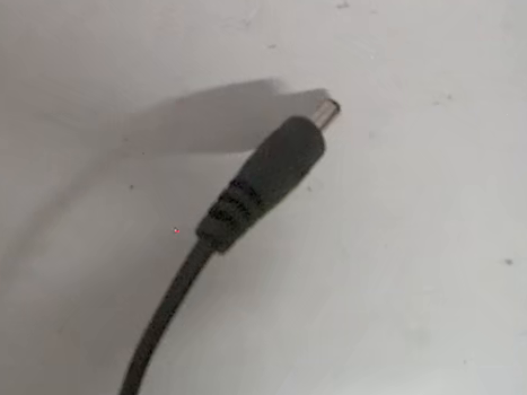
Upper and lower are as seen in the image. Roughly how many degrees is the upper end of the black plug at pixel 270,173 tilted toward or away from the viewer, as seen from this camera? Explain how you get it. Ends: upper 334,101; lower 206,245
Axis, lower to upper (right, down, forward): [0.58, -0.62, 0.53]
Result: Away by 34°.
